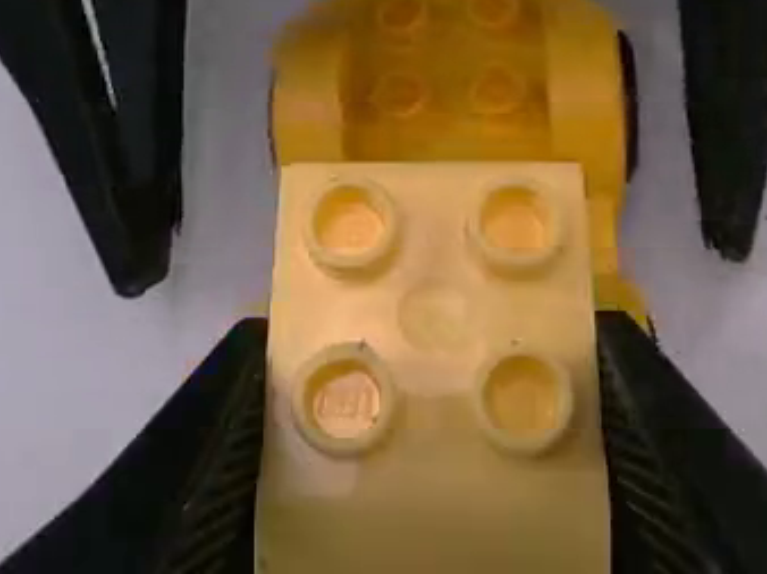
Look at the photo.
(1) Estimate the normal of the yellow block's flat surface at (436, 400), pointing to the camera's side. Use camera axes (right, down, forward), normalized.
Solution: (-0.06, -0.18, -0.98)
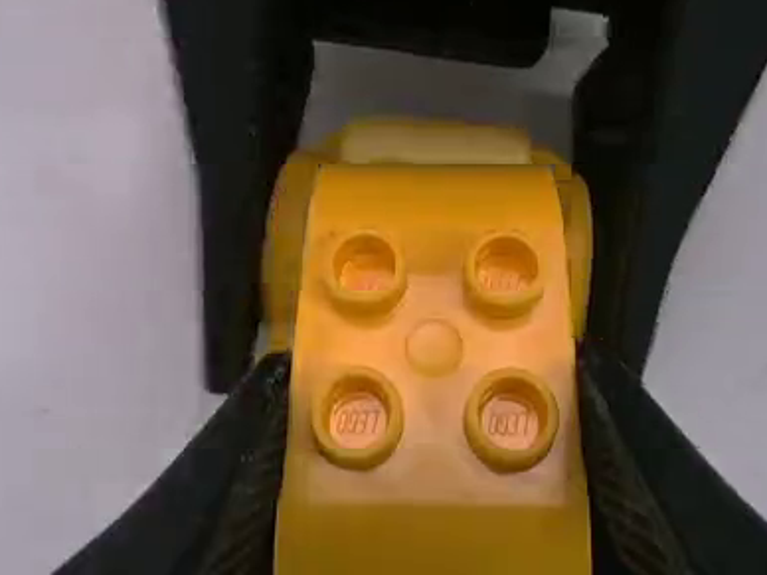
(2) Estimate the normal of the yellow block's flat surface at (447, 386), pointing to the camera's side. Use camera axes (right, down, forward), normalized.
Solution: (-0.03, -0.36, -0.93)
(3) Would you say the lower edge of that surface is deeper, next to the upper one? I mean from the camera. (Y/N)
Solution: N
